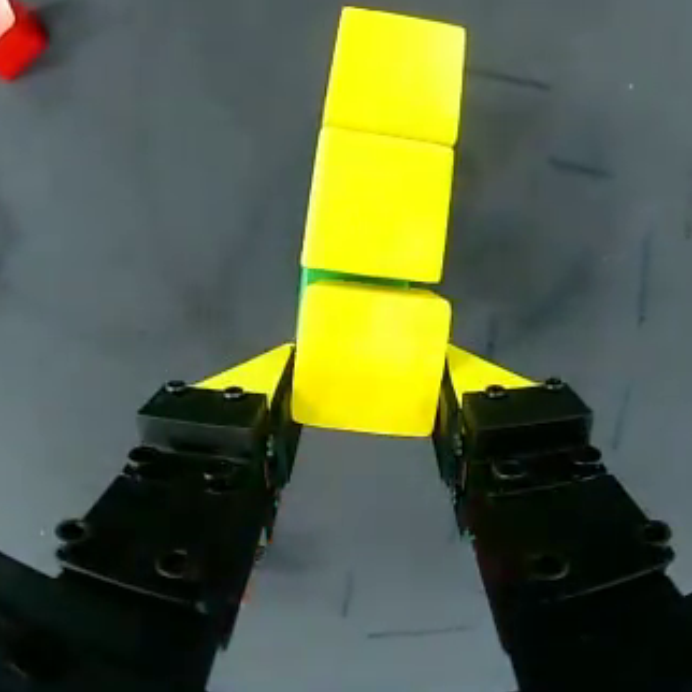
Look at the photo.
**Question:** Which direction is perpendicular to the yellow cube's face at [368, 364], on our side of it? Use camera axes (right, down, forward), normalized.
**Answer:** x=-0.03, y=0.28, z=-0.96

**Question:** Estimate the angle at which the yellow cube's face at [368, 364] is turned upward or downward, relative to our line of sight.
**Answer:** Downward by 18 degrees

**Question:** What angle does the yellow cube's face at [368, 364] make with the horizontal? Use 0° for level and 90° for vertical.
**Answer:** 5 degrees

